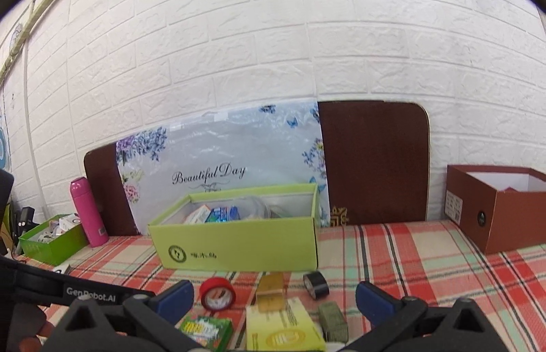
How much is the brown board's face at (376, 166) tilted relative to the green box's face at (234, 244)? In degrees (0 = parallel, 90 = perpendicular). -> 5°
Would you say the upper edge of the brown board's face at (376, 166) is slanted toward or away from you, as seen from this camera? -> toward me
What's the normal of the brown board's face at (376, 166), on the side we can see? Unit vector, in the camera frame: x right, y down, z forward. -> x=-0.18, y=0.21, z=-0.96
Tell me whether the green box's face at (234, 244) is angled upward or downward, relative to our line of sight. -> downward
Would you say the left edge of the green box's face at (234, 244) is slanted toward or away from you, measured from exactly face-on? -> away from me
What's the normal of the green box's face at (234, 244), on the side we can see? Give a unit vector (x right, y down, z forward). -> x=-0.19, y=0.29, z=-0.94
